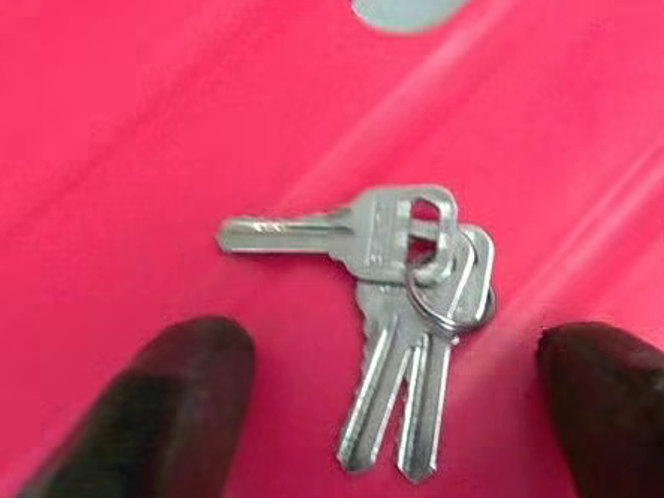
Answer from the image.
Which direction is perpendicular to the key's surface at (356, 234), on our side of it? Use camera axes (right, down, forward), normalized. x=-0.26, y=-0.36, z=-0.90
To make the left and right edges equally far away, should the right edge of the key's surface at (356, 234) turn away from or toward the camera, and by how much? turn it away from the camera by 14 deg
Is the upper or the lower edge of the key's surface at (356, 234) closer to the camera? lower
